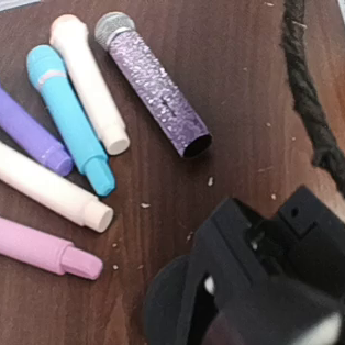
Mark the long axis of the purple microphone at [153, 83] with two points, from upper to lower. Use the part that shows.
[106, 14] and [200, 153]
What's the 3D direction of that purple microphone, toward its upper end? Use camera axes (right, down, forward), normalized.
[-0.48, -0.75, 0.45]
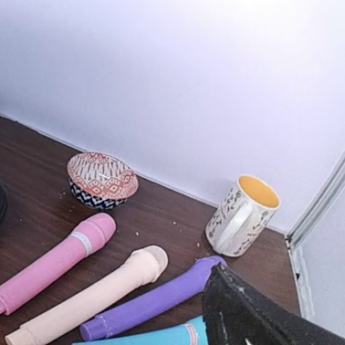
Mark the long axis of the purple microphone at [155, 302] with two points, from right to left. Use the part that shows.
[224, 261] and [82, 335]
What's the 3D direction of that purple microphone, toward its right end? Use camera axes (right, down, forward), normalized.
[0.68, -0.17, 0.71]
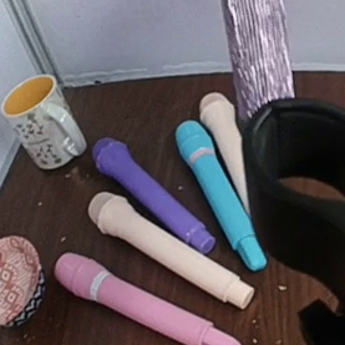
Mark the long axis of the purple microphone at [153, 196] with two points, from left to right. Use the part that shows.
[96, 143] and [212, 248]
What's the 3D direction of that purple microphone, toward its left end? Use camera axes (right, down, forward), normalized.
[-0.62, -0.51, 0.59]
